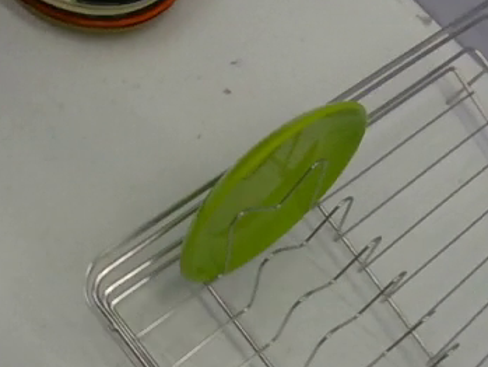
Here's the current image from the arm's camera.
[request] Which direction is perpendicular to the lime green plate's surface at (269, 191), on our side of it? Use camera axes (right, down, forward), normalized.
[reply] (0.62, 0.66, -0.42)
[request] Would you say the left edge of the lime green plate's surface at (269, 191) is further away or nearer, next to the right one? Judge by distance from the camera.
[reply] nearer
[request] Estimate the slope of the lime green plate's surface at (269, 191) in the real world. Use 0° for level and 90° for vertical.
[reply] 74°
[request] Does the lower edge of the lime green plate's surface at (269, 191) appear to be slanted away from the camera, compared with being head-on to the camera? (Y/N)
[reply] Y
